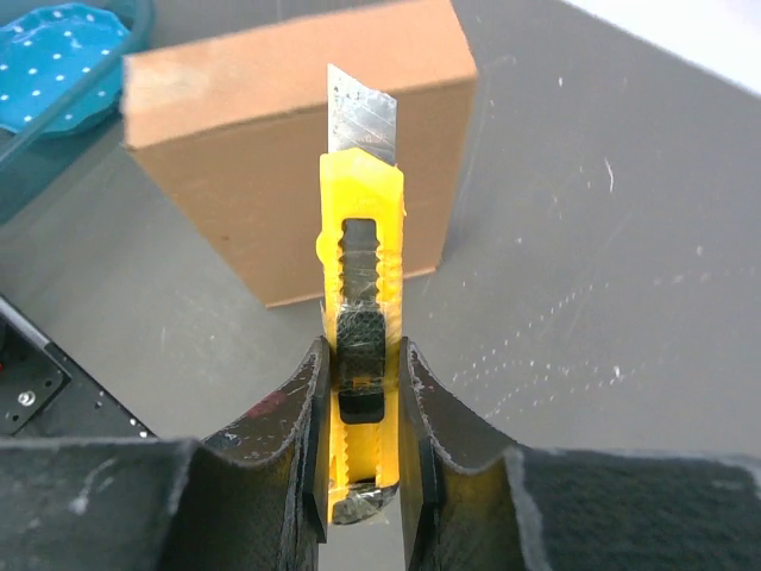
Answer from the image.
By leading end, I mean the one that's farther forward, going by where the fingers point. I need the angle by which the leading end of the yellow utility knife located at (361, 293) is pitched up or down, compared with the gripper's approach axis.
57° up

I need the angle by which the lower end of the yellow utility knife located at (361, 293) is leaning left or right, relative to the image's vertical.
0°

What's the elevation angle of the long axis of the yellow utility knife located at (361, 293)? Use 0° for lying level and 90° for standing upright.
36°

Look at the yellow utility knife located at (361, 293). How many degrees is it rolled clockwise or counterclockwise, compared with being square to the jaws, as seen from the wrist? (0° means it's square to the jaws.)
0°

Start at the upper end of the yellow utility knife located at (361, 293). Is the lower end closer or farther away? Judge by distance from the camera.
farther away

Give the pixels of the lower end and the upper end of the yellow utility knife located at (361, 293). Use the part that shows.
(362, 522) and (361, 66)

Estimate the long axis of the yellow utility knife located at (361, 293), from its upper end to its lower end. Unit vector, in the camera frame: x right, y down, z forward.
[-0.01, 0.96, 0.28]

